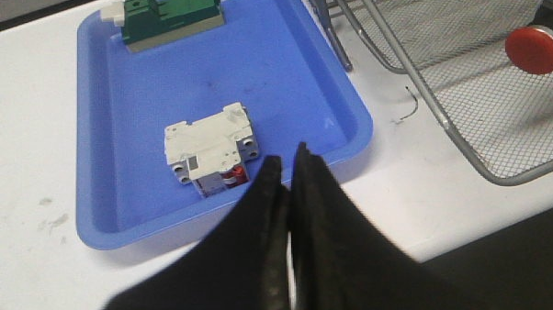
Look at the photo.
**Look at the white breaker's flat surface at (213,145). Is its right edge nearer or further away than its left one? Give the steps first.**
Normal (right, down, forward): (-0.18, -0.53, -0.83)
Result: Nearer.

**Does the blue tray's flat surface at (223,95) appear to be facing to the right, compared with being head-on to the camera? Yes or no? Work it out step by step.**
Normal (right, down, forward): (-0.18, -0.54, -0.82)
Result: No.

